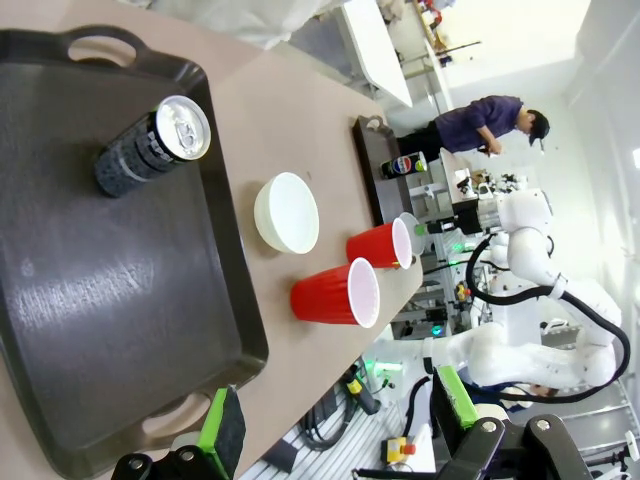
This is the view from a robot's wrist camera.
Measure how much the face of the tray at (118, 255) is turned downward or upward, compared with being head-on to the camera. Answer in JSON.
{"direction": "up", "degrees": 9}

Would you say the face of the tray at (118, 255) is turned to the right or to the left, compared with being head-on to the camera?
Right

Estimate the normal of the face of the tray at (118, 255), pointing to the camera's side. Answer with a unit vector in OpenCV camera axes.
x=0.85, y=-0.17, z=-0.50

